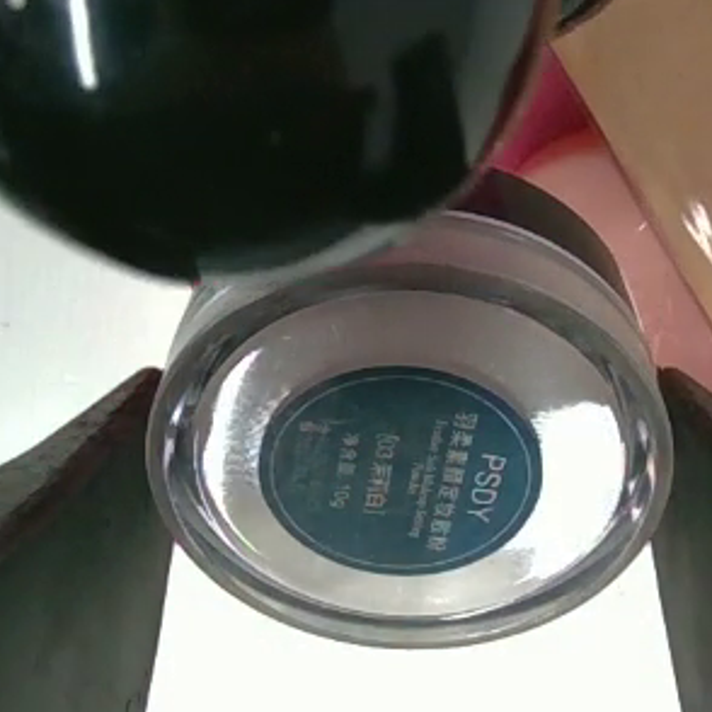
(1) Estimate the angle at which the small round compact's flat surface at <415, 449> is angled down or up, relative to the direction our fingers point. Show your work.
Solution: Normal (right, down, forward): x=-0.09, y=0.53, z=-0.85
Fingers: x=0.04, y=-0.82, z=0.57
Result: up by 24°
